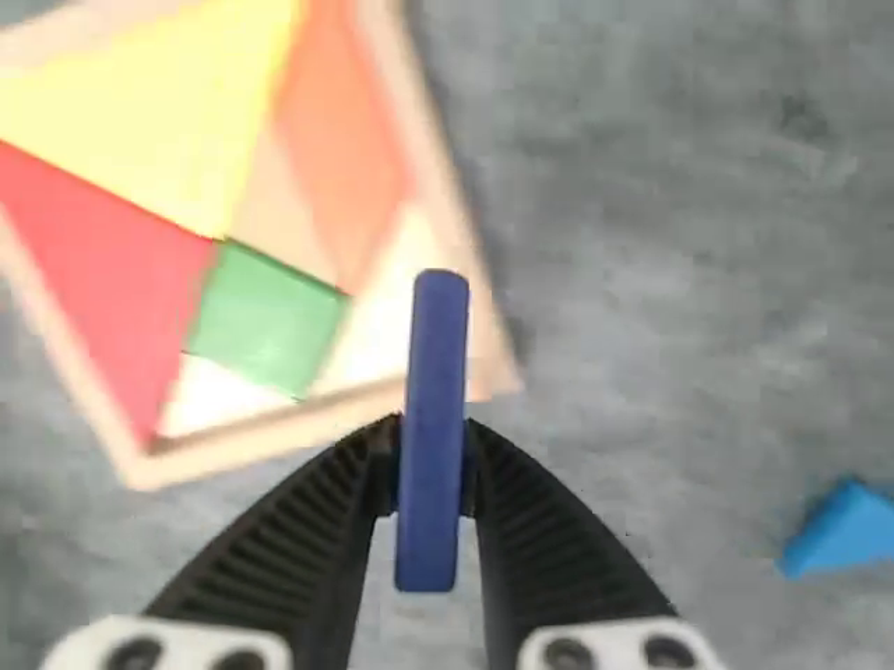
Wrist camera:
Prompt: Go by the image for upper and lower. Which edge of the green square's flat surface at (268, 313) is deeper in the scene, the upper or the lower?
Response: lower

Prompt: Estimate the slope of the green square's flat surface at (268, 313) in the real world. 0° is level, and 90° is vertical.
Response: 10°

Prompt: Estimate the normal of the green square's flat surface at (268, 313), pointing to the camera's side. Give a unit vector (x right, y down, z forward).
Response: [0.00, 0.50, -0.87]

